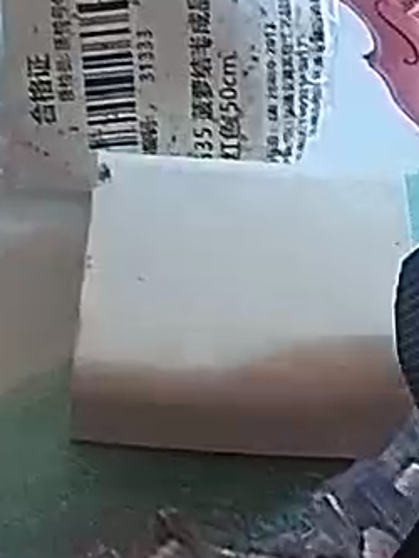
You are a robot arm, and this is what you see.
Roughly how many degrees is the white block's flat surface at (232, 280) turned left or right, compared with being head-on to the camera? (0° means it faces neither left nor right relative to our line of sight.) 8 deg right
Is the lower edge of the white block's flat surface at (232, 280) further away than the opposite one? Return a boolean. false
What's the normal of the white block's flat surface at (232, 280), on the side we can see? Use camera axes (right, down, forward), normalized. [0.10, -0.44, -0.89]
